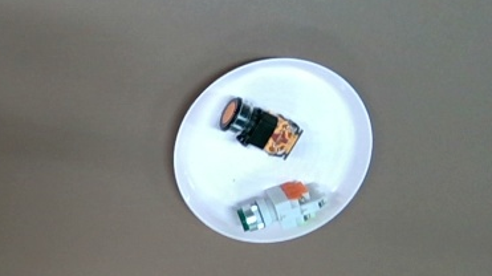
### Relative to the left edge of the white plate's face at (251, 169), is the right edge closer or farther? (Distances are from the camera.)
farther

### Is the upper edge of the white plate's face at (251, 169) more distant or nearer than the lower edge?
nearer

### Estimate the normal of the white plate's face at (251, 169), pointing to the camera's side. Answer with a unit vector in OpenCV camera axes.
x=0.21, y=0.31, z=-0.93

